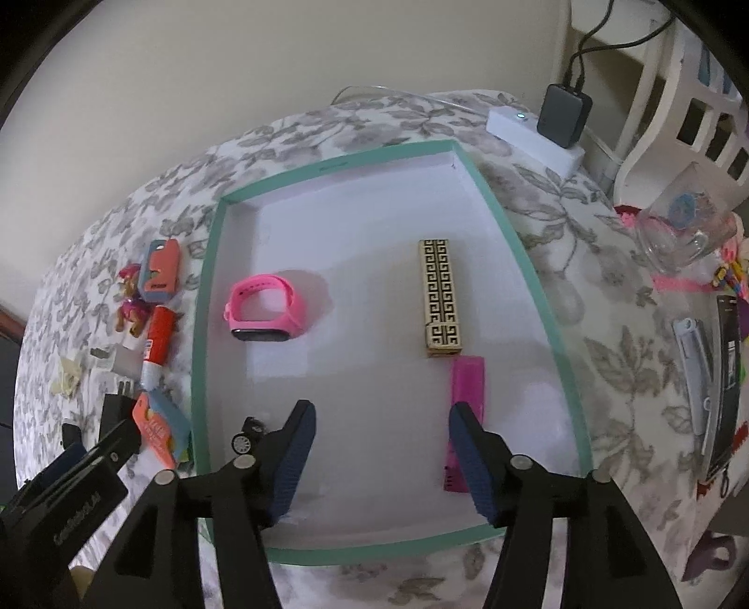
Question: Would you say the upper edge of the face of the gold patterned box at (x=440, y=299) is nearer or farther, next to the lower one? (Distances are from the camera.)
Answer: Farther

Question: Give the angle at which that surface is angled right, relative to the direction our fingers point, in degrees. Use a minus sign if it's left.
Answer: -8

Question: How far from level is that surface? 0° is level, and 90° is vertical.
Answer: 0°

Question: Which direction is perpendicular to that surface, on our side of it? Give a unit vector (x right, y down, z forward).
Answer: [-0.13, -0.45, -0.88]

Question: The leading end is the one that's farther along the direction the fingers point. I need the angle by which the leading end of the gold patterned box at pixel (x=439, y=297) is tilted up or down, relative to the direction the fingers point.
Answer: Up by 53°

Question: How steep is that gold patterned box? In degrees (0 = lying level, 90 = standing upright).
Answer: 0°

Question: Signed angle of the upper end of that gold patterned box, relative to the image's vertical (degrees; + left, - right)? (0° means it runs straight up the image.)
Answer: 6

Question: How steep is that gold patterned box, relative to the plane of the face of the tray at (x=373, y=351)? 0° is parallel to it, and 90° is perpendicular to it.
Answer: 1°

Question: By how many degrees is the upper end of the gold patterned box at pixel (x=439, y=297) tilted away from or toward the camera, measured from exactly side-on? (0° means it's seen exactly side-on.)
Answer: Away by 29°

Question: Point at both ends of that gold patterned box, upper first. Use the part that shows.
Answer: (x=432, y=238) and (x=445, y=355)

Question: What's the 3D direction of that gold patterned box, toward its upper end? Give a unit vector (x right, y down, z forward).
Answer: [0.00, -0.89, 0.45]

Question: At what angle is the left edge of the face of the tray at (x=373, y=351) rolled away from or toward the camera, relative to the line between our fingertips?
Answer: Away by 7°

